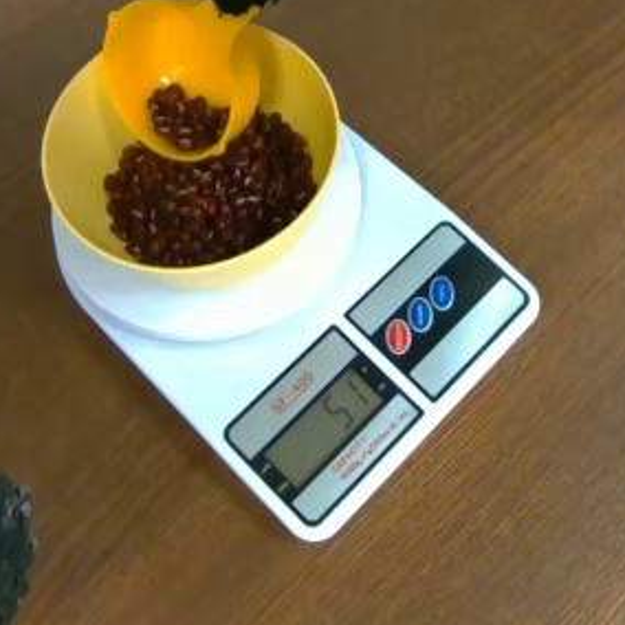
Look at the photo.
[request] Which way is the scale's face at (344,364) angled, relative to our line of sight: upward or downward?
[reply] upward
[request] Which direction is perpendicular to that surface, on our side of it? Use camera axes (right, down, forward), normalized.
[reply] (-0.01, -0.28, -0.96)
